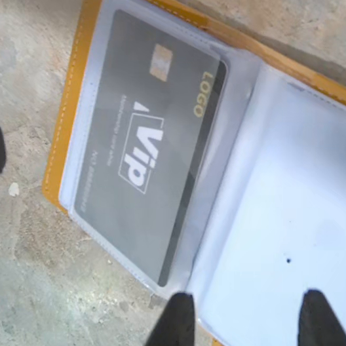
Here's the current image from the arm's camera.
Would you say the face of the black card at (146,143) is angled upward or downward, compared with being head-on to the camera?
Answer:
Downward.
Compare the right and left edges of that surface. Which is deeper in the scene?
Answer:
The left edge.
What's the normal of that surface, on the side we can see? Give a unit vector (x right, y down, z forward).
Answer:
(-0.61, 0.28, -0.74)
